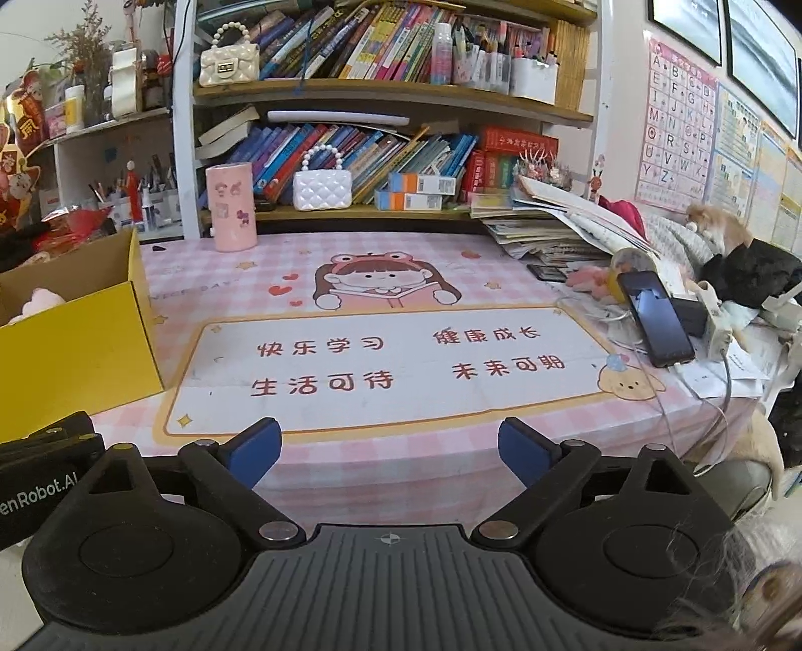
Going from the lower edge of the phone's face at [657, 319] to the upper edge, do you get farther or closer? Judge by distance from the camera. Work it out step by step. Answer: Normal (right, down, forward): [-0.16, -0.60, -0.78]
Result: farther
